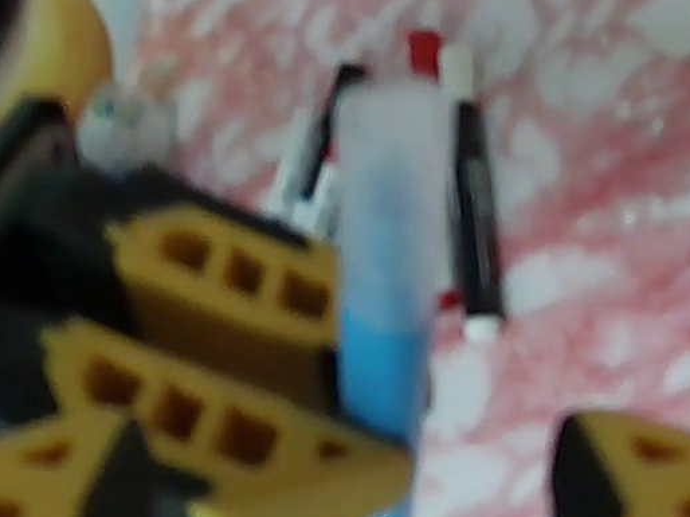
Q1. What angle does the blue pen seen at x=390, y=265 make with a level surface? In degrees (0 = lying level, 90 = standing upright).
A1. 32°

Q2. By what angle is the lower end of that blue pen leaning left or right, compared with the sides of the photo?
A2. left by 5°

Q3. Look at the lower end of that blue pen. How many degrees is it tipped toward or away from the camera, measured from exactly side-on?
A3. away by 46°

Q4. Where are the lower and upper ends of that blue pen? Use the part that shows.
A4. x=374, y=449 and x=404, y=79

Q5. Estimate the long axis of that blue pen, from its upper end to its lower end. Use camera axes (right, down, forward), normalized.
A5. x=-0.03, y=0.73, z=0.68

